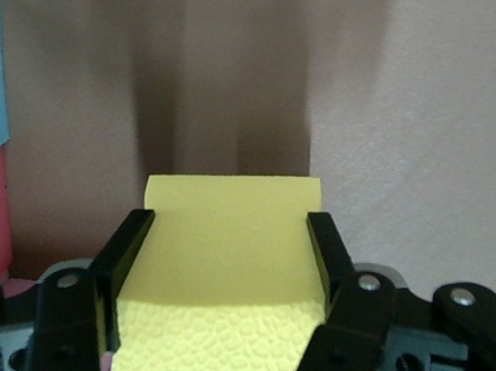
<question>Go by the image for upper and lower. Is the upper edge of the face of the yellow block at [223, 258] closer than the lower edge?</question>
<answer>no</answer>
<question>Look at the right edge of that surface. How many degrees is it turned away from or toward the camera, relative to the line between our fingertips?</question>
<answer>away by 3°</answer>
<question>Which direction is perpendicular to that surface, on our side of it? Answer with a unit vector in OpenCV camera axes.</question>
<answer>x=0.01, y=-0.80, z=-0.60</answer>
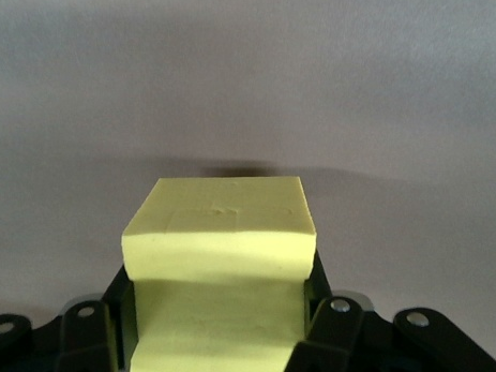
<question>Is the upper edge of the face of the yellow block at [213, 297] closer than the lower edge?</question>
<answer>yes</answer>
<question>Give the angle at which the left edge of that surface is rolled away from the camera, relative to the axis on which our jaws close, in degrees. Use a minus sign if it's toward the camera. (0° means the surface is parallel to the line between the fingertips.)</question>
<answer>-1</answer>
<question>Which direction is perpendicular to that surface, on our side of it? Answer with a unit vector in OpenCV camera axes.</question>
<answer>x=0.01, y=0.32, z=-0.95</answer>
